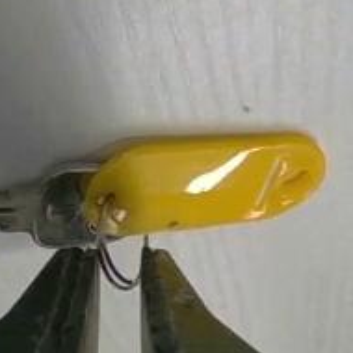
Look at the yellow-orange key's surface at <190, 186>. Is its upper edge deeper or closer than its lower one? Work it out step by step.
Normal (right, down, forward): x=0.28, y=0.64, z=-0.72
Result: closer
